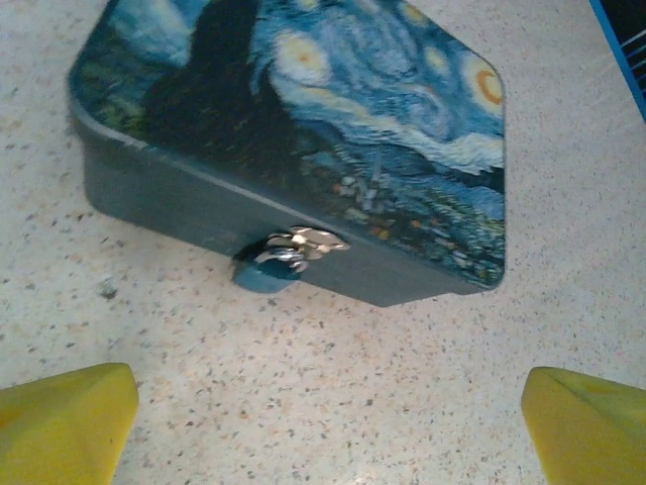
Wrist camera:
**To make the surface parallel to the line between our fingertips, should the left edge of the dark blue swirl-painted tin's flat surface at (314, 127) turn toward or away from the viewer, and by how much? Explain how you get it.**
Normal (right, down, forward): [0.48, -0.26, -0.84]
Line between the fingertips: [1.00, 0.00, -0.02]
Result: turn it 30 deg away from the viewer

